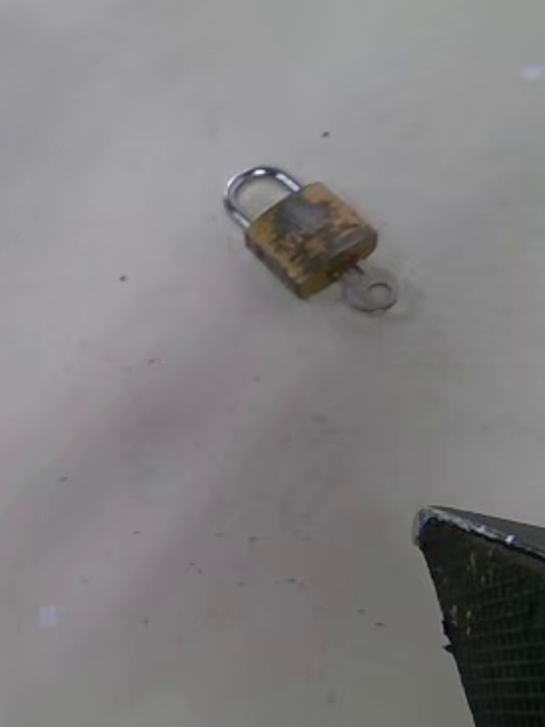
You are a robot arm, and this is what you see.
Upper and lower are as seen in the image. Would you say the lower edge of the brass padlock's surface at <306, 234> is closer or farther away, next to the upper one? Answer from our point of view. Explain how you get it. Normal (right, down, forward): (-0.16, -0.46, -0.87)
Result: closer
